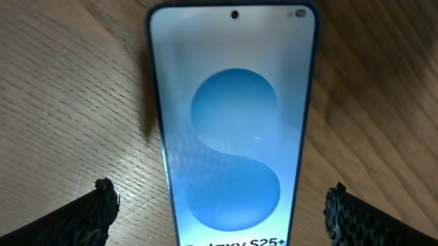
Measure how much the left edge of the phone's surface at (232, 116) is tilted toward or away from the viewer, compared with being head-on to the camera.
9 degrees toward the viewer
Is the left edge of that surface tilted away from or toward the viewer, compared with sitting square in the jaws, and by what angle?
6 degrees toward the viewer
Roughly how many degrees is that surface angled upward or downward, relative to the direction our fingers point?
4 degrees upward
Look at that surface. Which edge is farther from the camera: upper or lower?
The lower edge
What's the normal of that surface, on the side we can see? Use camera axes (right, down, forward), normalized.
[0.10, 0.37, -0.92]
